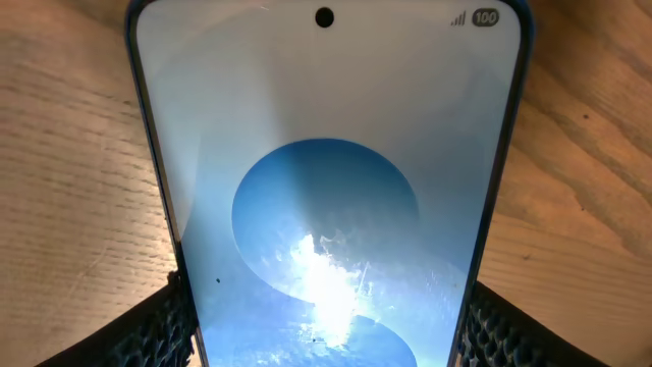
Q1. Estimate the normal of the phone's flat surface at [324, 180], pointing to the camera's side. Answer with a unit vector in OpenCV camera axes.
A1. x=-0.02, y=0.36, z=-0.93

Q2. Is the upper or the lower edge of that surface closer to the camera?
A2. Upper.

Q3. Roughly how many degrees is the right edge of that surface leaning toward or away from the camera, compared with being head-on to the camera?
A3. Toward by 2 deg.

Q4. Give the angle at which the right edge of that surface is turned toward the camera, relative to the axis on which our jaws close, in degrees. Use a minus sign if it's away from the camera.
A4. 1

